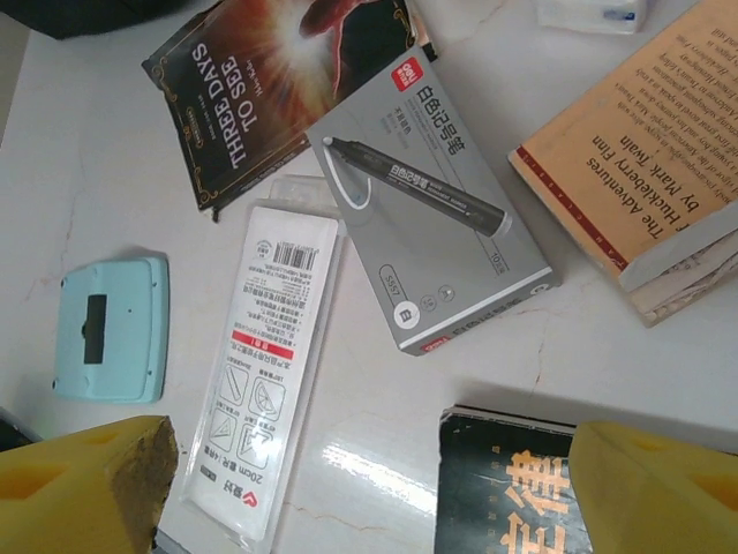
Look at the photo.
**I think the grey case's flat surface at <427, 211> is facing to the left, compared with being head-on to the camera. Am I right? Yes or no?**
yes

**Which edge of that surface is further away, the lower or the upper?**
upper

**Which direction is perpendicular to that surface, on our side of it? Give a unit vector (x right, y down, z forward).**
[-0.47, -0.12, -0.88]

